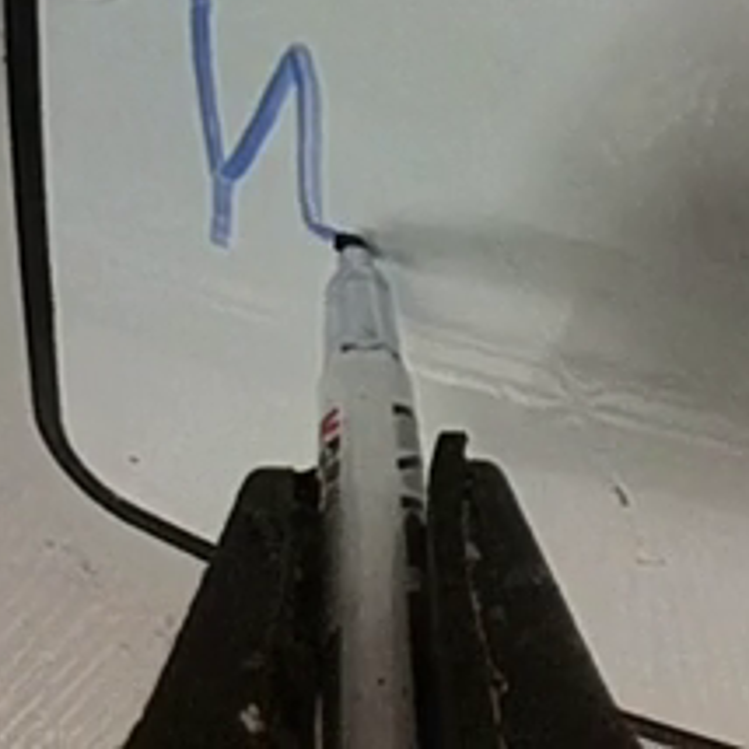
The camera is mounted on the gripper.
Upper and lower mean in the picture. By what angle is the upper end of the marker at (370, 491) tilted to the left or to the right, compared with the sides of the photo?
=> Left by 2°
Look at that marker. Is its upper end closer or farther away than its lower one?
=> Farther away
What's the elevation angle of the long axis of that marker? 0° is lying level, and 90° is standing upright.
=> 44°
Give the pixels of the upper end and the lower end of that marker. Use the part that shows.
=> (362, 235) and (378, 748)
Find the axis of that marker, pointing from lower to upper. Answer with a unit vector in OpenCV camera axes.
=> x=-0.02, y=-0.50, z=0.86
